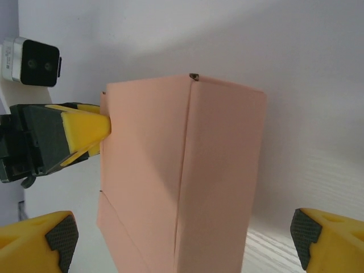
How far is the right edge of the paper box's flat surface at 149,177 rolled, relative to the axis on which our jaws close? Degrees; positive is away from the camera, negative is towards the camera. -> -56
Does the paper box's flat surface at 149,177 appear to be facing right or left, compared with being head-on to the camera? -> left
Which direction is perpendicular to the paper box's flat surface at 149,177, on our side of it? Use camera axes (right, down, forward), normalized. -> [-0.84, 0.01, -0.55]
